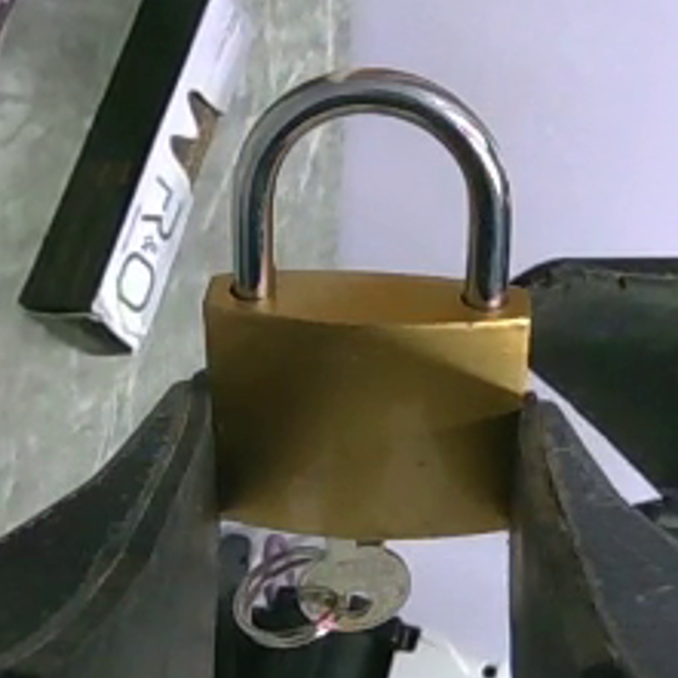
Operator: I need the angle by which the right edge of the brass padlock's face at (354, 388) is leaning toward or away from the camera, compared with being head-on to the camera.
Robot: 3° toward
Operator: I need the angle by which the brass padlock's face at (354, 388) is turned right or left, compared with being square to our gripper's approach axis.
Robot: 1° right
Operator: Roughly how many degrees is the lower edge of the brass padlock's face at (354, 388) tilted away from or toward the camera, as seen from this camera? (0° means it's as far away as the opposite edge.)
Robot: 30° away
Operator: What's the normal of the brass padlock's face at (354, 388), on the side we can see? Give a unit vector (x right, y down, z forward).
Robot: x=-0.06, y=0.47, z=-0.88
